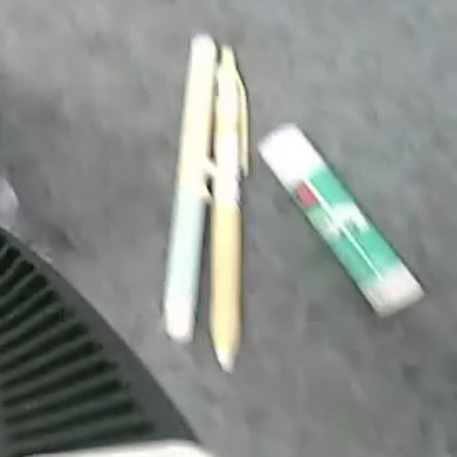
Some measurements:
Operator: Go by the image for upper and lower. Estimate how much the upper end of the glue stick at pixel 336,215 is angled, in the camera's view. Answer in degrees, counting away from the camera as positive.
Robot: 10
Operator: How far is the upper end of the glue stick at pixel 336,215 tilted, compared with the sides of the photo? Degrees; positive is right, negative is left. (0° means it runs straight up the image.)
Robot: -38
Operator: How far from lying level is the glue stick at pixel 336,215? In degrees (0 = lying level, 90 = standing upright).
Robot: 4 degrees
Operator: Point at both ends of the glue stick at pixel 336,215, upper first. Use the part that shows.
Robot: 271,131 and 406,306
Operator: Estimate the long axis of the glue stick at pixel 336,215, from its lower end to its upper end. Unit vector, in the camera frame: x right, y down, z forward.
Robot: [-0.52, -0.83, 0.21]
